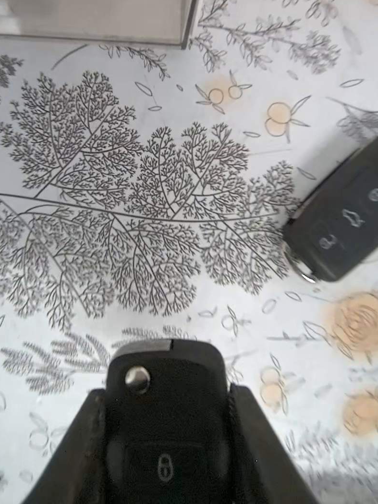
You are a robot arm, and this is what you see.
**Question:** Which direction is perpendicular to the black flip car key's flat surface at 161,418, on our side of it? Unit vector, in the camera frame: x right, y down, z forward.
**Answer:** x=-0.02, y=-0.44, z=-0.90

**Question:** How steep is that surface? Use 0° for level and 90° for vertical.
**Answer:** 33 degrees

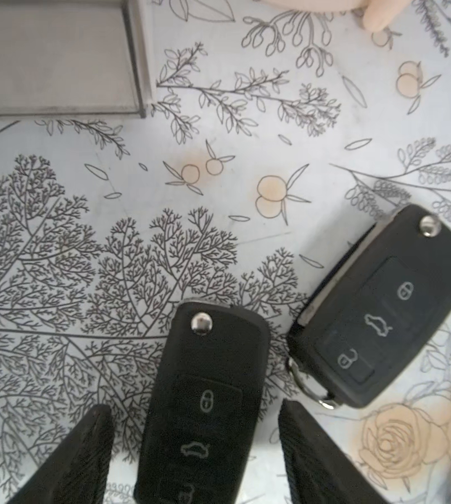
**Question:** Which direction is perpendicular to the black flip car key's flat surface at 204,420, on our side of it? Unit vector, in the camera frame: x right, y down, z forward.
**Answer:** x=0.19, y=-0.06, z=-0.98

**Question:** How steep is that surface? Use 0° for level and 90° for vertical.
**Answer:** 2 degrees

